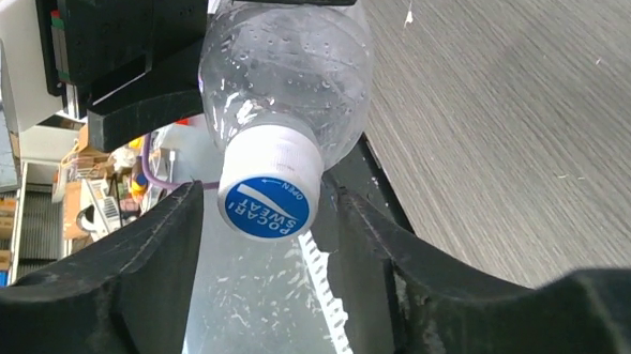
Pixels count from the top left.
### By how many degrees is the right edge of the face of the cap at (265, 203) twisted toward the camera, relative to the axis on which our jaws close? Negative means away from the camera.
6

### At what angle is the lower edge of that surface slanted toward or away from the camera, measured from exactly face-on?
43° away from the camera

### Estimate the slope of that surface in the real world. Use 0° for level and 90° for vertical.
65°

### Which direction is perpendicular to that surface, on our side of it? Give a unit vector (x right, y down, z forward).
(-0.04, 0.63, -0.77)

